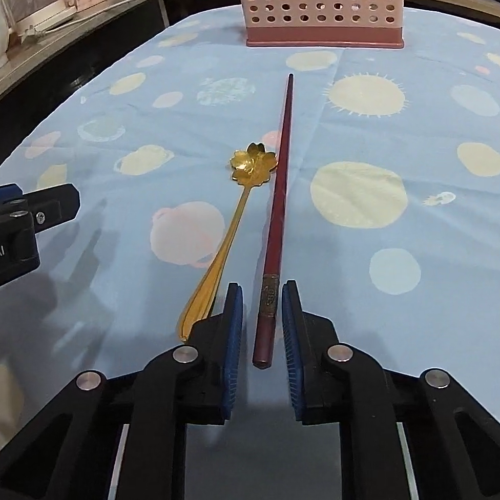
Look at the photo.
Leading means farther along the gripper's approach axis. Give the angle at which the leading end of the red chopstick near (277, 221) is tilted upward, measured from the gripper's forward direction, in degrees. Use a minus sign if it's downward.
35

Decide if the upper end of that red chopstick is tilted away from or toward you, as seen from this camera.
Away.

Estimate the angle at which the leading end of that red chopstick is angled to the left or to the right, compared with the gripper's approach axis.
Right by 7°.

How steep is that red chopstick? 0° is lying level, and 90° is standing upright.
1°.

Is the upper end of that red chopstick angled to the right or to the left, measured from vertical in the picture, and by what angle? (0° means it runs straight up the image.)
Right by 6°.

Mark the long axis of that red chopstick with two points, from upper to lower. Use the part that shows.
(290, 73) and (261, 369)

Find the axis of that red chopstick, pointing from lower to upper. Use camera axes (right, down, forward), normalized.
(0.13, -0.83, 0.55)

